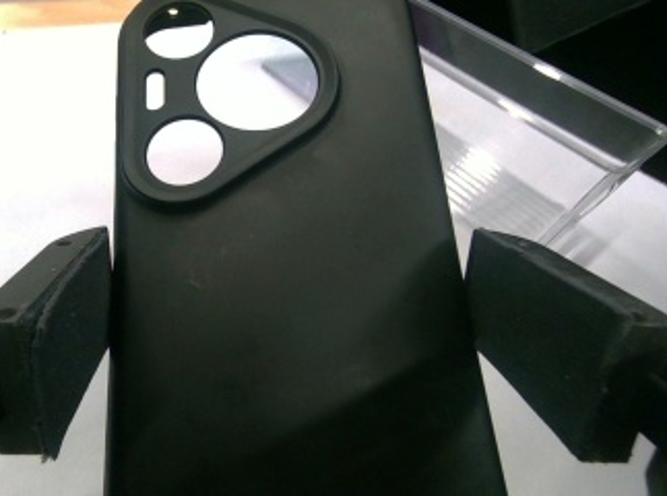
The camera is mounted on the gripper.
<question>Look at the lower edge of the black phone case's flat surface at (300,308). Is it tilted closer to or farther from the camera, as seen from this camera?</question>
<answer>Closer</answer>
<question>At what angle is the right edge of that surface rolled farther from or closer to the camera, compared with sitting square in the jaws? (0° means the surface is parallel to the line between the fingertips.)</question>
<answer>3 degrees closer</answer>
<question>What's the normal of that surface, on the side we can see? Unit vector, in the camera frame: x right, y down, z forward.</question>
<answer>(0.14, -0.27, -0.95)</answer>
